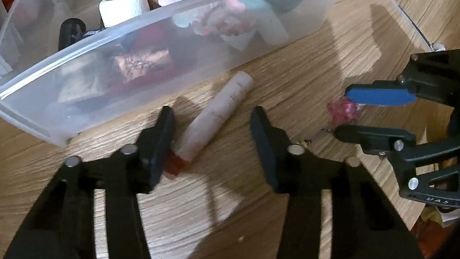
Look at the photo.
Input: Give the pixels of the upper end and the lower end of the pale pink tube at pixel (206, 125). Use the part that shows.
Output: (247, 74) and (164, 175)
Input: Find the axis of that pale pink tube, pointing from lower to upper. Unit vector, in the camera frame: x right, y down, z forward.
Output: (0.56, -0.76, 0.32)
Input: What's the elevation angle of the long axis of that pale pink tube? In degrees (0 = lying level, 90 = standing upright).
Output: 3°.
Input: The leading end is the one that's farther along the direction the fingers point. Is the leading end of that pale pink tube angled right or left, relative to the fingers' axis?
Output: Right.
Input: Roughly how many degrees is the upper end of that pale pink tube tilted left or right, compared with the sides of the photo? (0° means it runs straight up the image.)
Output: 40° right.
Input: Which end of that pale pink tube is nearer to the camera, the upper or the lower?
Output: Lower.
